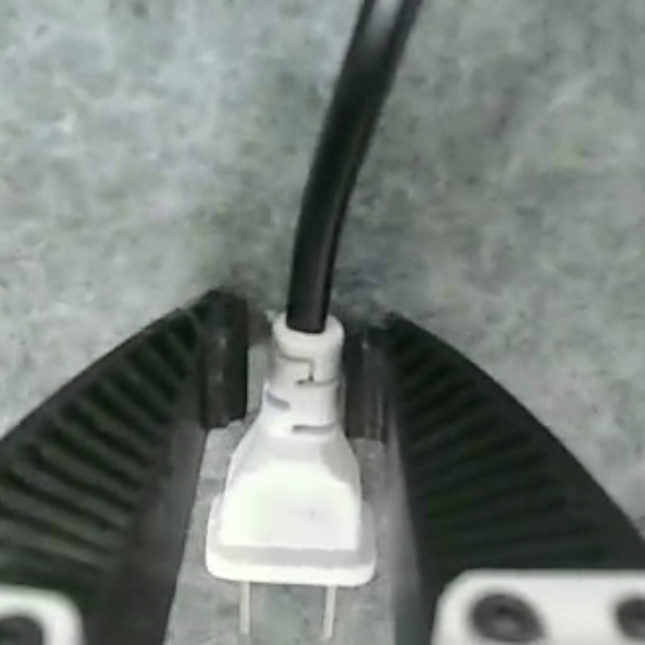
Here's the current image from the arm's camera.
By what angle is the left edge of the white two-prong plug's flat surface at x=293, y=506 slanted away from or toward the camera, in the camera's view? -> 2° away.
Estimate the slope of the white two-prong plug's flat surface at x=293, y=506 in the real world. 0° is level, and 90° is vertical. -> 15°.
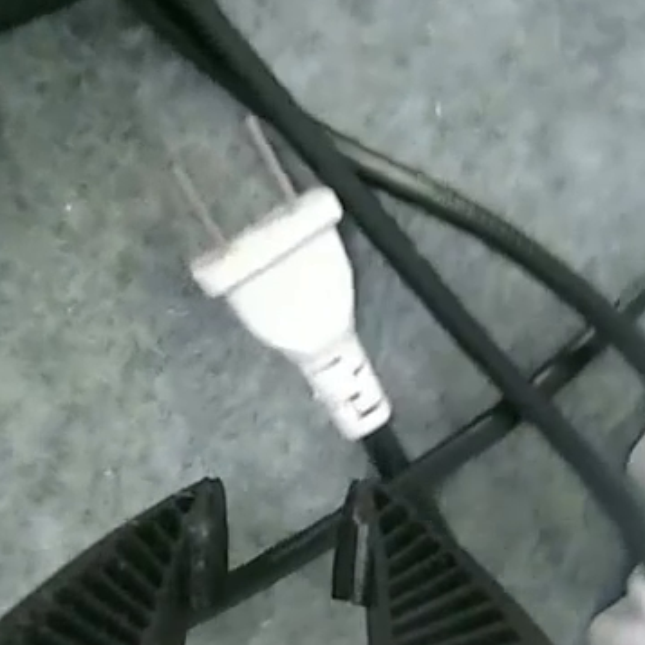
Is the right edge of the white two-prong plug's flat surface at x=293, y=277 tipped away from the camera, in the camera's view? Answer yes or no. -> Yes.
